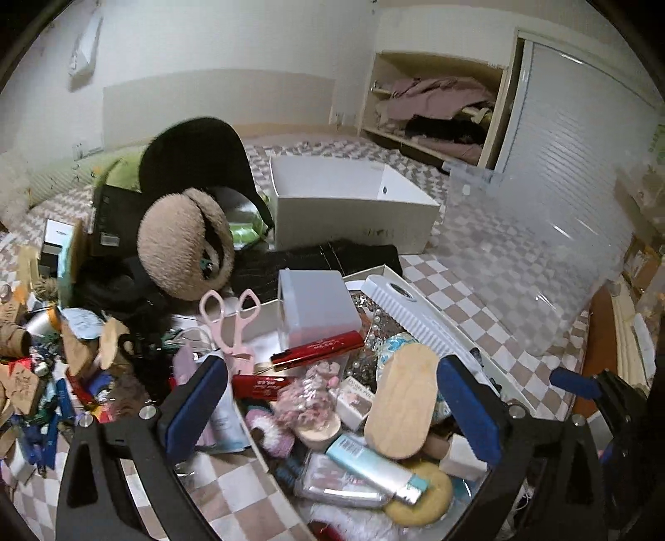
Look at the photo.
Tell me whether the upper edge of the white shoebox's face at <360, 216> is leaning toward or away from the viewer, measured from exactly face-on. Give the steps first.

Normal (right, down, forward): (0.26, 0.61, -0.74)
Result: toward the viewer

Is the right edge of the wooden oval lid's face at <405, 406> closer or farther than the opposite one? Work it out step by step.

Normal (right, down, forward): (0.10, -0.56, -0.82)
Result: farther

